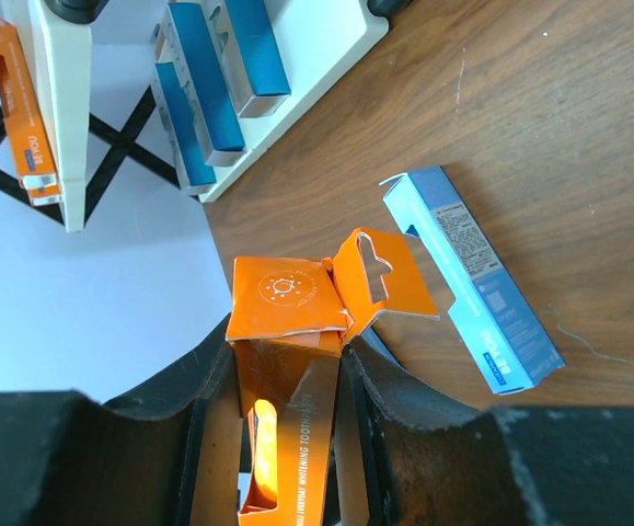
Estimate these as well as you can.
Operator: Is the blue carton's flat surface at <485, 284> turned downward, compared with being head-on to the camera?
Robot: no
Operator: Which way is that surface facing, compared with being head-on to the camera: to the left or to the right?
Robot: right
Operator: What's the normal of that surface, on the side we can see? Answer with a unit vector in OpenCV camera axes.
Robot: [0.36, -0.41, -0.84]
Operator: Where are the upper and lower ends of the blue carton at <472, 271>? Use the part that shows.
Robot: <414, 166> and <535, 386>
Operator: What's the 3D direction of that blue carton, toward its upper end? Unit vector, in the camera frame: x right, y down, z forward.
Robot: [-0.41, -0.88, 0.22]
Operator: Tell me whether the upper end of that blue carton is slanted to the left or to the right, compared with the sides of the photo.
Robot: left
